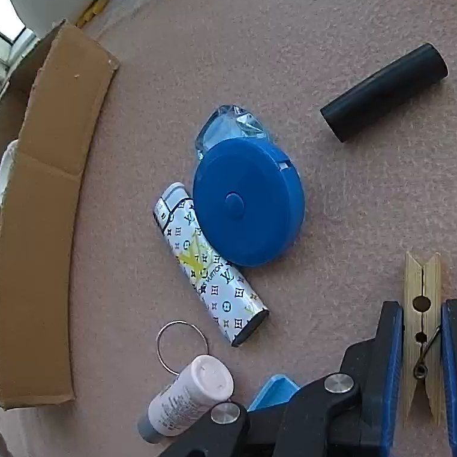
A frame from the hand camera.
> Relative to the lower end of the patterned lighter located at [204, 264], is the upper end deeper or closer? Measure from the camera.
deeper
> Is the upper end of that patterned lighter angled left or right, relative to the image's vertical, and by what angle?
left by 33 degrees
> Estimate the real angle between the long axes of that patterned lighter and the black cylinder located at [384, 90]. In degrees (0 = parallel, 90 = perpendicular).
78 degrees
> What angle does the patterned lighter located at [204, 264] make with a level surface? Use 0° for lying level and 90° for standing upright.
0 degrees
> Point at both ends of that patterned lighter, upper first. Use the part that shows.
[161, 191] and [253, 334]
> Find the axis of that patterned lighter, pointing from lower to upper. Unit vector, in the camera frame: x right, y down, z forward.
x=-0.50, y=-0.66, z=0.56
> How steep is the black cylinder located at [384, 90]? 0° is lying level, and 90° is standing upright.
1 degree
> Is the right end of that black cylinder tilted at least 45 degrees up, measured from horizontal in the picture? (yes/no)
no
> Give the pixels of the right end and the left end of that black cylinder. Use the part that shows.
[440, 55] and [330, 128]
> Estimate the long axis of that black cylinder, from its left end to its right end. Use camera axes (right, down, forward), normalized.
x=0.71, y=-0.56, z=-0.43
